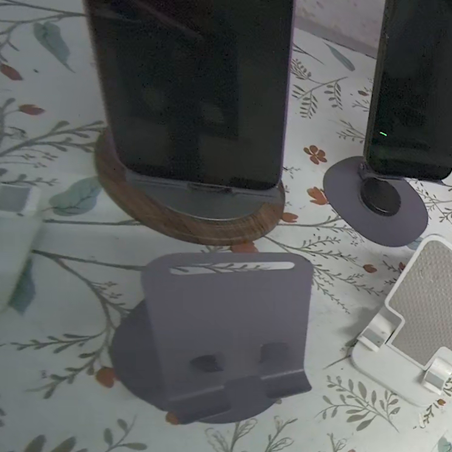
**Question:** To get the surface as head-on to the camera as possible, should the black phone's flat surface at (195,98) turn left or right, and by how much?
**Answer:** Turn it left by 3°

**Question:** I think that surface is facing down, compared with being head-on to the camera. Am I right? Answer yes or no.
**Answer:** Yes

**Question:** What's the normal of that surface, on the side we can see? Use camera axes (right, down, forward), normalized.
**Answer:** x=0.10, y=0.65, z=-0.76

